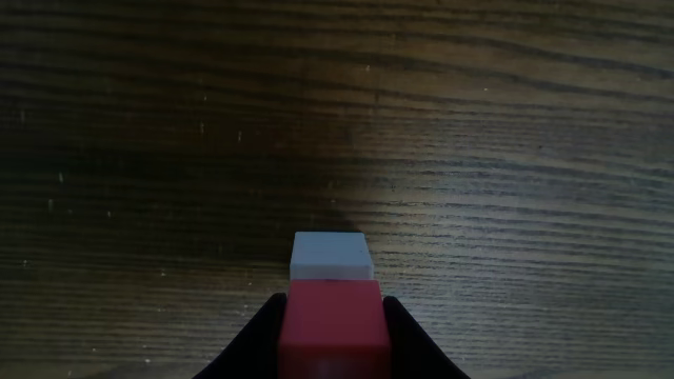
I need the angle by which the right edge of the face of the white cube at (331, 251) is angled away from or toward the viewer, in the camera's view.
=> Away by 5°
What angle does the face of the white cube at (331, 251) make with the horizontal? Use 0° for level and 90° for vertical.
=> 86°
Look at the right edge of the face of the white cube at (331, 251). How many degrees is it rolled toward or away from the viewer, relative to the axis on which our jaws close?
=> Away by 1°
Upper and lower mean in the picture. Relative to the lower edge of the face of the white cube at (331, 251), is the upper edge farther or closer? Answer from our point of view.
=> Farther
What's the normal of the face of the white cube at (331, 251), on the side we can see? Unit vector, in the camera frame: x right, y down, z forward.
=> x=0.05, y=-0.95, z=-0.32
